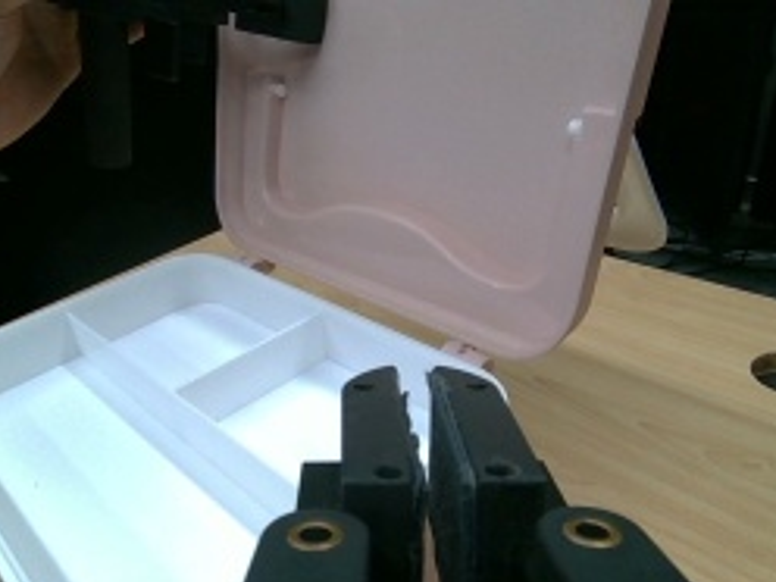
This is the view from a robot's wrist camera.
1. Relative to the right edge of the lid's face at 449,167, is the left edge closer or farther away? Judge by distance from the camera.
Farther away.
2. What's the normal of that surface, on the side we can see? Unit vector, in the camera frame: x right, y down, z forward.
[-0.63, 0.16, -0.76]
